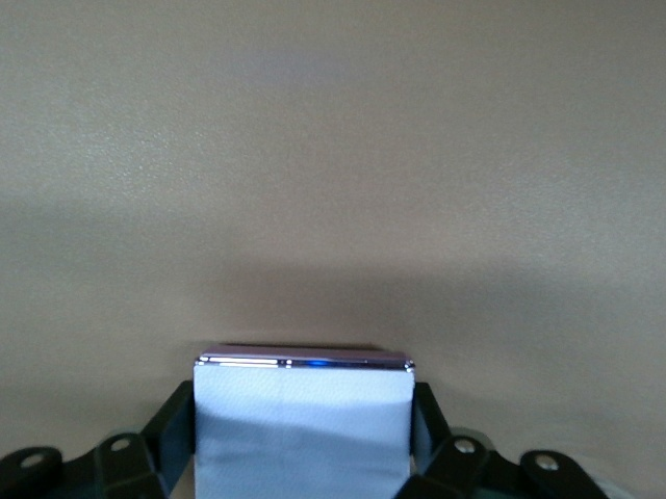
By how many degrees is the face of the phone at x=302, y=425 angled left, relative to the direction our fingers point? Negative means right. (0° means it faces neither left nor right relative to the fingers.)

1

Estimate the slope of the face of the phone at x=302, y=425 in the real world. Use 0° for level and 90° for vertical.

4 degrees.

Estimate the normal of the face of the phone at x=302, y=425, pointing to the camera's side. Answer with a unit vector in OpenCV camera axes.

(-0.01, 0.04, -1.00)

